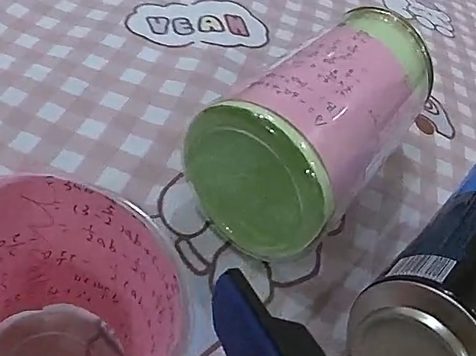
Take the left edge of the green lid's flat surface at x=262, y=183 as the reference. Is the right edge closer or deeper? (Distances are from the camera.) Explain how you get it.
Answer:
Normal (right, down, forward): [-0.56, 0.49, -0.66]
Result: Closer.
